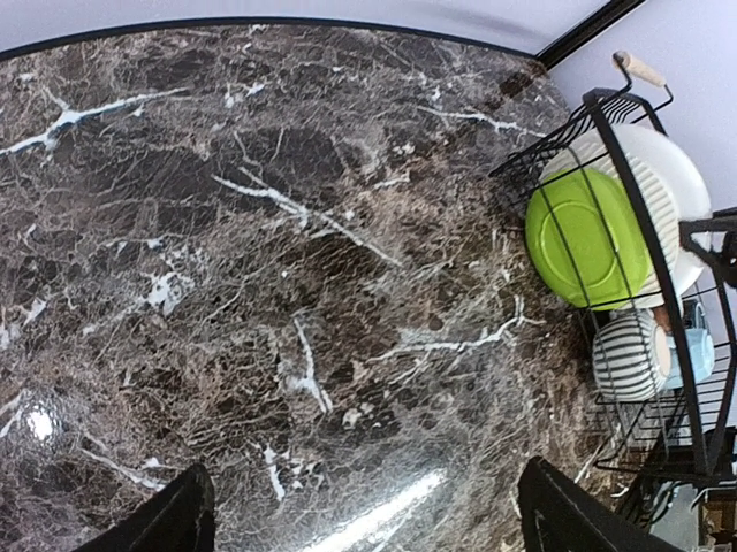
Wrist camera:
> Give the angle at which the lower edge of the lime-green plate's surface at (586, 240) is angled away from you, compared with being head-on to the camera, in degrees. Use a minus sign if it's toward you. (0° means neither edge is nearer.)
16
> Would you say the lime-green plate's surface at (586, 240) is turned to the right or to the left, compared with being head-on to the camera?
To the left.
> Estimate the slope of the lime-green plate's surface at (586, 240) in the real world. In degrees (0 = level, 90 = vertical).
89 deg.
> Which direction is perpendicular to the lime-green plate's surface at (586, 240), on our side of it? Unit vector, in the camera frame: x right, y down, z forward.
[-0.79, 0.32, -0.53]
